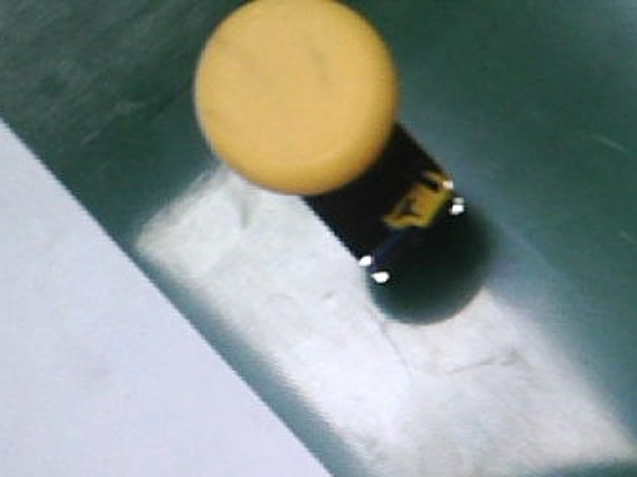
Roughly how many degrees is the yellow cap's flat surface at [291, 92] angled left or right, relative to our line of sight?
16° left
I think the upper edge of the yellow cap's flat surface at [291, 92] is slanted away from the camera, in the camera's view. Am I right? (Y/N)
Y
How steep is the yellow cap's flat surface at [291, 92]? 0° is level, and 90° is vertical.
5°
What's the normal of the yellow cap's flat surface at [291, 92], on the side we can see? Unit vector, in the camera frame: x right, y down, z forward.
x=-0.25, y=-0.18, z=-0.95
